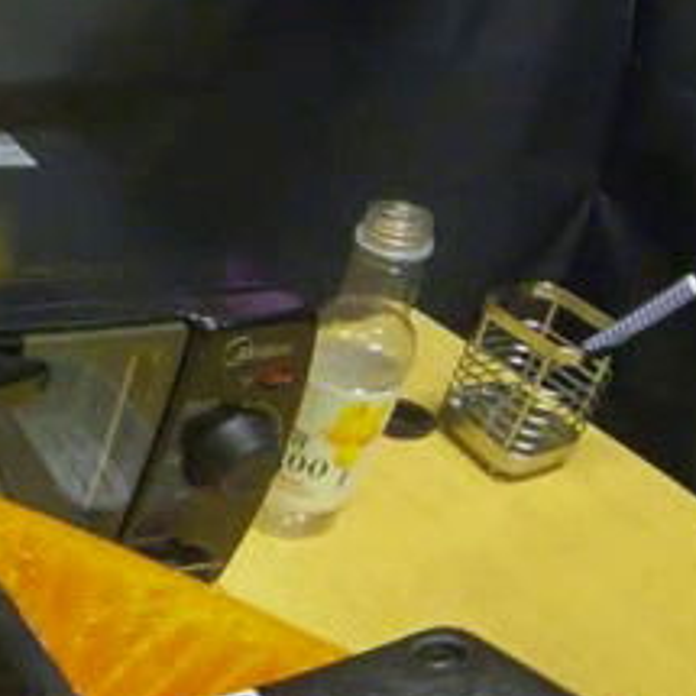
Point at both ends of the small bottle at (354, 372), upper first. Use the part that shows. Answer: (401, 200) and (290, 538)
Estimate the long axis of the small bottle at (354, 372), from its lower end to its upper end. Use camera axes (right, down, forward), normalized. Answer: (0.23, -0.93, -0.29)
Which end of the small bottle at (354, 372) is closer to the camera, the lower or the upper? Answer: Upper.
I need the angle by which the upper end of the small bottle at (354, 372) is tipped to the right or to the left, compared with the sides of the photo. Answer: 18 deg right.
